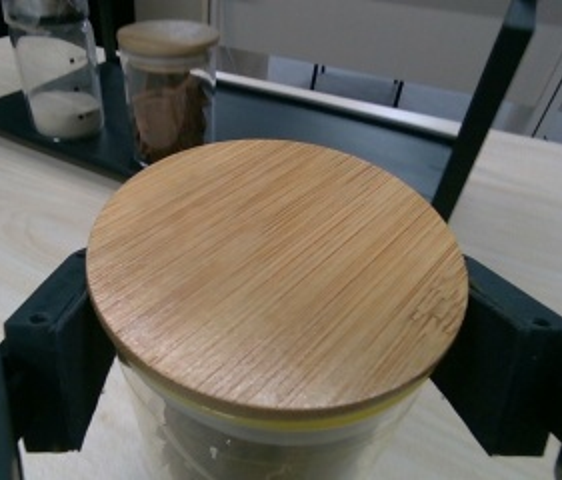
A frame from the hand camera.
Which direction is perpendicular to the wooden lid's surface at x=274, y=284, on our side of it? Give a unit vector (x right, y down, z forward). (0.11, -0.72, -0.69)
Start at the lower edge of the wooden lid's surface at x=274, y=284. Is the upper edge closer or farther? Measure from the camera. Farther
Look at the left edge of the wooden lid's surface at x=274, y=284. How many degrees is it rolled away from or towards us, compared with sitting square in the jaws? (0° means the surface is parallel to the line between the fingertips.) 1 deg towards
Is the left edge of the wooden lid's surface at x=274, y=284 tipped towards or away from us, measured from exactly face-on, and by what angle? 8 deg towards
